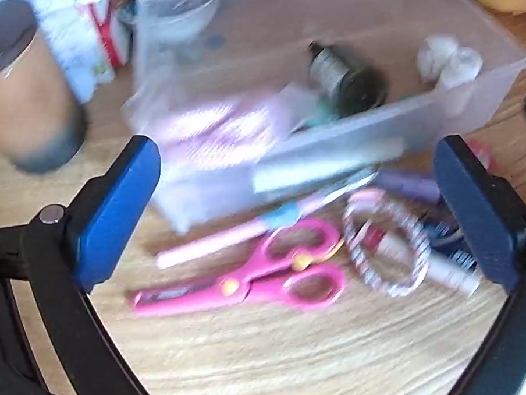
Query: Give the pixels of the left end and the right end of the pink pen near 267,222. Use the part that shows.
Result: 155,263 and 375,171
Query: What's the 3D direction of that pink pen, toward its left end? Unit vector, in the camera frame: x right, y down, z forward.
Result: x=-0.91, y=0.41, z=0.03
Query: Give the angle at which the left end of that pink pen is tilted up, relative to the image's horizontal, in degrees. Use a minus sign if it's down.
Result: -23
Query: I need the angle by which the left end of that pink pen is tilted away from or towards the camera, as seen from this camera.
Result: 3° away
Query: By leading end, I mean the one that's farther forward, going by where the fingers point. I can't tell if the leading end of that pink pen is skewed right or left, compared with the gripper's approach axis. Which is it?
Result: Right
